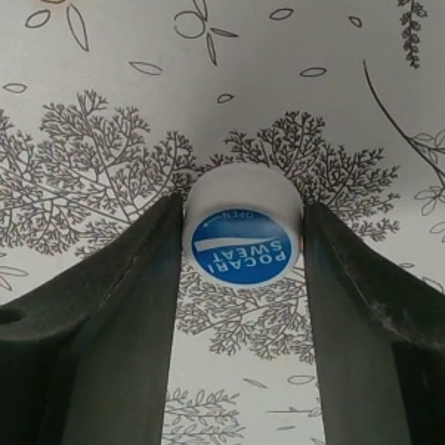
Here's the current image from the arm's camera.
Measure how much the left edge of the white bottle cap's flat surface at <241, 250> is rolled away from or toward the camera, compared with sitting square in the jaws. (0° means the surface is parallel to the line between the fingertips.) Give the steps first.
Normal (right, down, forward): x=-0.06, y=0.62, z=-0.78
Line between the fingertips: x=1.00, y=0.01, z=-0.05
Result: 1 deg away from the camera
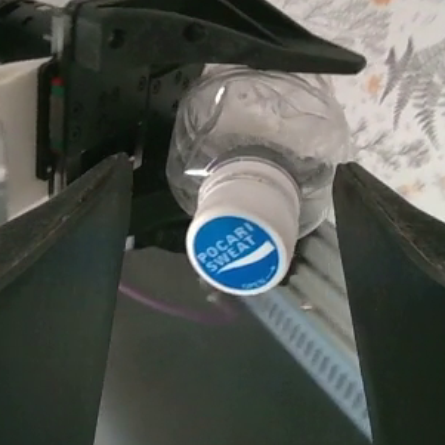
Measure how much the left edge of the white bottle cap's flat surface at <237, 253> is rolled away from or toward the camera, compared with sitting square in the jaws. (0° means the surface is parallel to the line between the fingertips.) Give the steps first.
Normal (right, down, forward): x=-0.24, y=0.53, z=-0.81
Line between the fingertips: x=1.00, y=0.01, z=-0.03
Result: 13 deg away from the camera
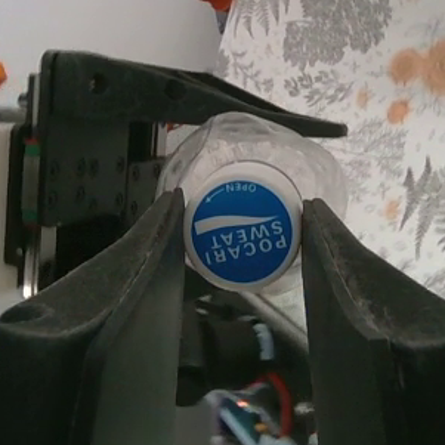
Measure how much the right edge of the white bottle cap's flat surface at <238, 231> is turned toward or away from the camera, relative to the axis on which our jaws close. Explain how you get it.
Normal (right, down, forward): x=-0.09, y=0.19, z=-0.98
Line between the fingertips: x=1.00, y=0.01, z=-0.05
Result: 2 deg toward the camera
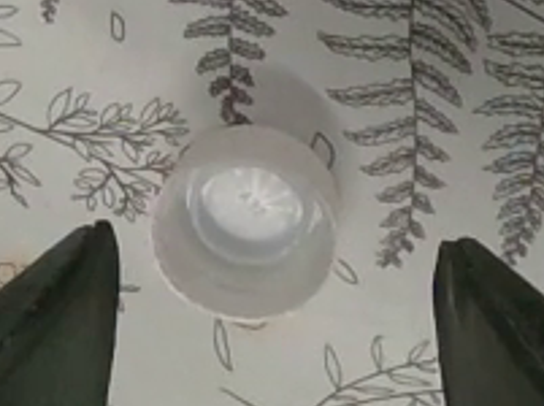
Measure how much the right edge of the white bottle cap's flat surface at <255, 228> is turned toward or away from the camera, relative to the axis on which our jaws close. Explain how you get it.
Normal (right, down, forward): x=0.00, y=0.39, z=-0.92
Line between the fingertips: x=1.00, y=0.01, z=-0.02
Result: 1 deg away from the camera
